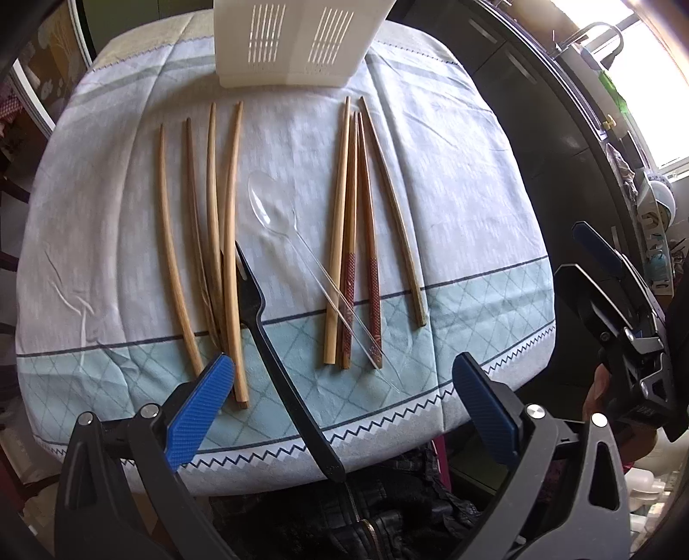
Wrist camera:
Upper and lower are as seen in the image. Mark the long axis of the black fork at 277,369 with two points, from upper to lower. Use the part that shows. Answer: 230,247 and 339,484
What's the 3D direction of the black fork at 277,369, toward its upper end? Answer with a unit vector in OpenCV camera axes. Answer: x=-0.45, y=-0.84, z=0.30
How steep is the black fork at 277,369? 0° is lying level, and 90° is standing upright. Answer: 16 degrees
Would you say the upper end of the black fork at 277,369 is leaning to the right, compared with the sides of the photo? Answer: No
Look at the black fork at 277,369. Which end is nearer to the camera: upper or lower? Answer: Lower
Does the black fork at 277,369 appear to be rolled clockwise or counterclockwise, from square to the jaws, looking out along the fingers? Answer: CCW
